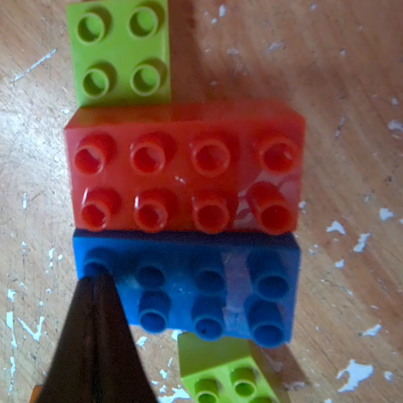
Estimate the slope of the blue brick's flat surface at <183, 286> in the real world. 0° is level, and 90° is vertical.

1 degree

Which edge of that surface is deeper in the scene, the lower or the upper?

the lower edge

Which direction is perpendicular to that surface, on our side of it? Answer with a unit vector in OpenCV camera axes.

x=0.12, y=0.51, z=-0.85

